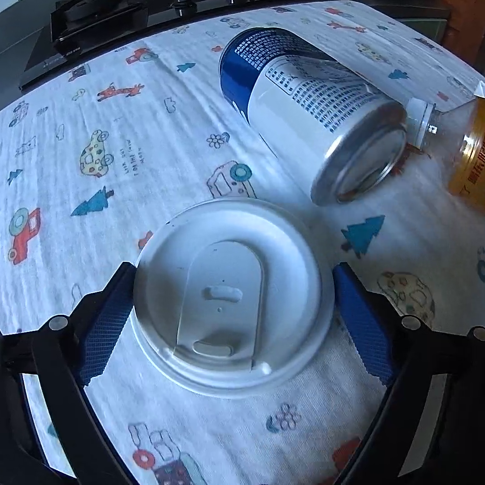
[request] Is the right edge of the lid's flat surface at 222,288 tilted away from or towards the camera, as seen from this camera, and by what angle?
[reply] Towards by 8°.
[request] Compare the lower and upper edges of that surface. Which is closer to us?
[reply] Lower.
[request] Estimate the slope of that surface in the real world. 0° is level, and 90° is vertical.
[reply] 5°.
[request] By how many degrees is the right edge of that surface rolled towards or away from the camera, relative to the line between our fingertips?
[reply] Towards by 6°.
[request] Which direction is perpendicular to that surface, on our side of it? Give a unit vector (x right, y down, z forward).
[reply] [-0.06, -0.33, -0.94]
